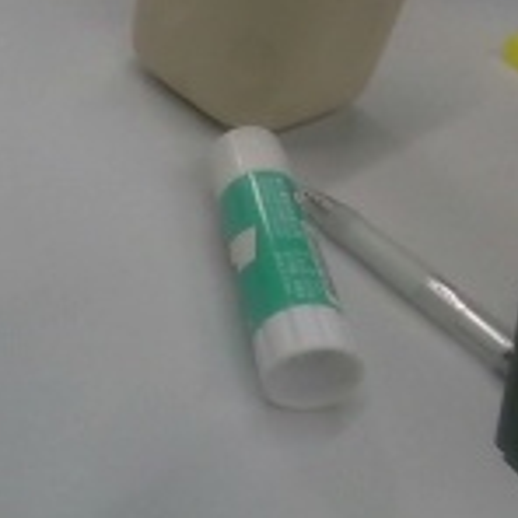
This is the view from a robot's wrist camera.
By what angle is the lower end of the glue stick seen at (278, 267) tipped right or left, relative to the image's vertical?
16° right.
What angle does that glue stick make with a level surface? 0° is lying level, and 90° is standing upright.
1°.
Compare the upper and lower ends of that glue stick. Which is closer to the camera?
Lower.
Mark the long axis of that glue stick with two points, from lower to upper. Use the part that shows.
(317, 408) and (239, 129)
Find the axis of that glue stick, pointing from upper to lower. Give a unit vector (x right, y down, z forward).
(0.18, 0.70, -0.70)
